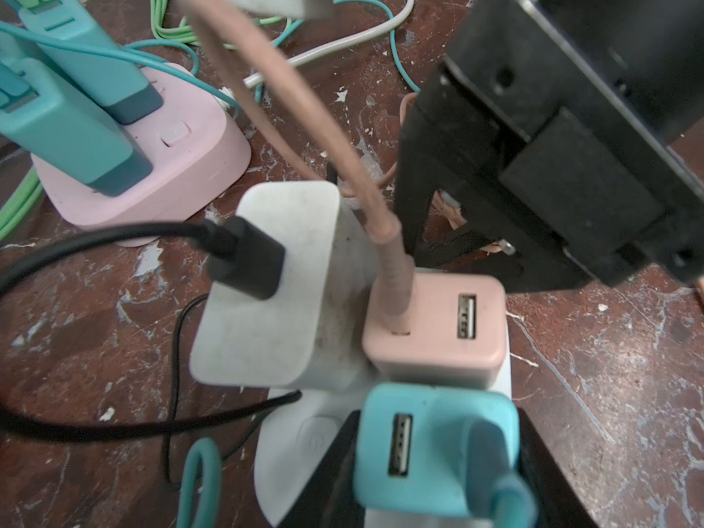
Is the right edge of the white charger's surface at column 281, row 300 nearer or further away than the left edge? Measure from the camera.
nearer
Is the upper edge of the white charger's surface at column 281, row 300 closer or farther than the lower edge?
farther
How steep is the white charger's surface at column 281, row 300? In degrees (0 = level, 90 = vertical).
2 deg
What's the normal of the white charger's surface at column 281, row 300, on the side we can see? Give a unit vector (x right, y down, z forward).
(-0.31, -0.37, -0.88)
